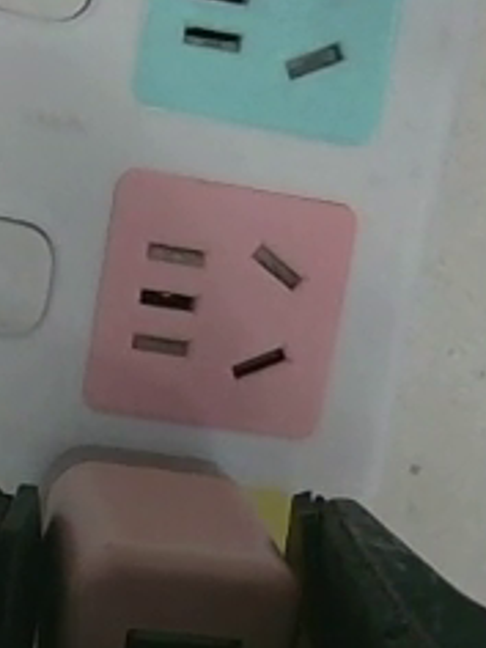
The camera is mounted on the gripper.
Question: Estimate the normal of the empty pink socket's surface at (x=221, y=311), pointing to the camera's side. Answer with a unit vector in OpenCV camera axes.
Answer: (0.19, 0.16, -0.97)

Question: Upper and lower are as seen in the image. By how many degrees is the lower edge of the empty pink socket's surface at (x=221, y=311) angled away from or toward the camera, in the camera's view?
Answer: 9 degrees away from the camera

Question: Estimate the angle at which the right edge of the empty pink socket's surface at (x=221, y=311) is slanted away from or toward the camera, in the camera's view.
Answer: 10 degrees away from the camera

